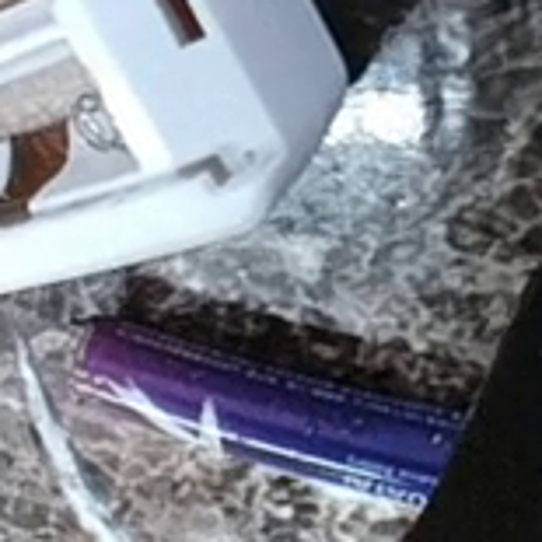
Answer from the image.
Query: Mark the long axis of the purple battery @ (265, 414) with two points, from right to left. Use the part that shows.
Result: (450, 470) and (84, 347)
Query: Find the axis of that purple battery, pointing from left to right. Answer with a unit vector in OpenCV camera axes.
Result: [0.94, 0.30, -0.17]
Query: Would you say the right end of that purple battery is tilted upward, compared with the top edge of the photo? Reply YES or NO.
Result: NO
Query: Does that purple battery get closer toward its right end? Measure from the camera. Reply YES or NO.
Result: YES
